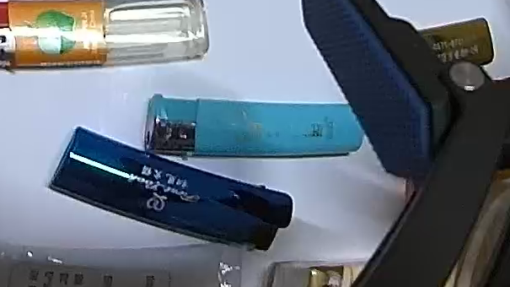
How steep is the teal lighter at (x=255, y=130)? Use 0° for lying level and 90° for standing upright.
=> 1°.
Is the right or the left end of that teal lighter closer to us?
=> Left.
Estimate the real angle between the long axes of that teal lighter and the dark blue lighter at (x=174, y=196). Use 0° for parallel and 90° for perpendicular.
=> 17°.
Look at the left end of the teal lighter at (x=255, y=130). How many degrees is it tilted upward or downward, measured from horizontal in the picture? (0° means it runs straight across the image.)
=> Down by 1°.
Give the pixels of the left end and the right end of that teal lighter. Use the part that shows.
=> (x=144, y=127) and (x=364, y=123)
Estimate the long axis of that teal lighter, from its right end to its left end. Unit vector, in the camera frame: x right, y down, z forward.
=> (-0.92, -0.02, -0.40)
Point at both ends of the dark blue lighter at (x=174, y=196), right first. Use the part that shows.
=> (x=288, y=225) and (x=62, y=156)
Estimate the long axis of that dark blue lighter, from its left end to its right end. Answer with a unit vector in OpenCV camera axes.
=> (0.88, 0.30, 0.37)
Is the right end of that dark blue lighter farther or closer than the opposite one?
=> Farther.
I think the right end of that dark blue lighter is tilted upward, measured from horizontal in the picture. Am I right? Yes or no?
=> No.
